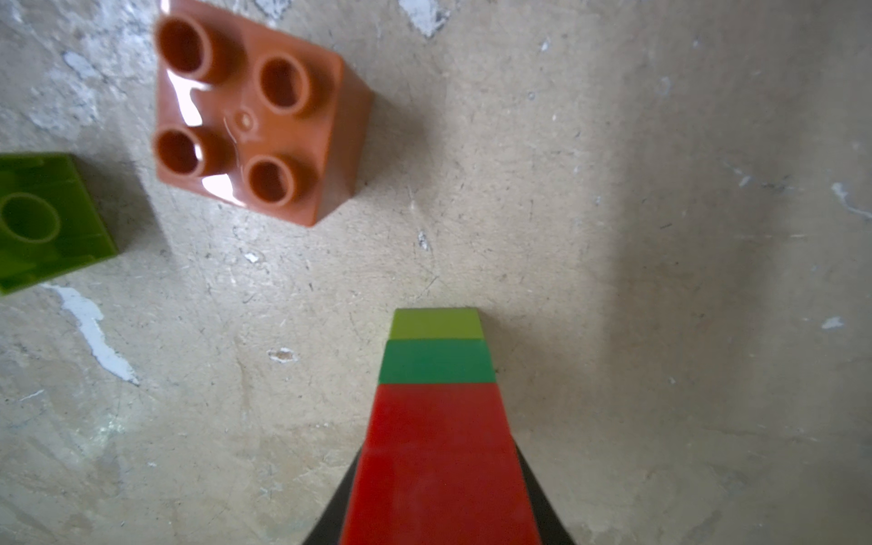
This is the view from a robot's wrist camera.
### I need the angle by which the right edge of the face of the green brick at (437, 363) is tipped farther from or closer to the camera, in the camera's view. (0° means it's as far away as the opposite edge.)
2° farther

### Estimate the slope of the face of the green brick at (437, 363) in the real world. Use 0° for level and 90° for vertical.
87°

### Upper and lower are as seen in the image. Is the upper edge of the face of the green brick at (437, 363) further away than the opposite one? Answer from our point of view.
yes

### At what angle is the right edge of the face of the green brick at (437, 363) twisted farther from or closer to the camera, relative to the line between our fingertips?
1° farther

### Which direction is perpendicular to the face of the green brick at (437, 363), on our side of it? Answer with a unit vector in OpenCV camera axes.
x=0.02, y=-0.91, z=-0.41

